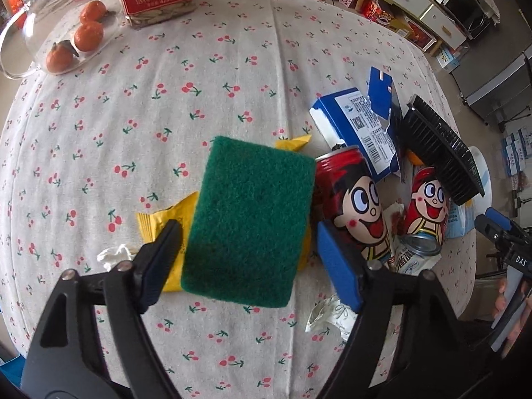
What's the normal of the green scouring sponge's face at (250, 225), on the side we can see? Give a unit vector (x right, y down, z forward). (0.18, -0.08, -0.98)
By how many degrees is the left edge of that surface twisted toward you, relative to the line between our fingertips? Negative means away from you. 5
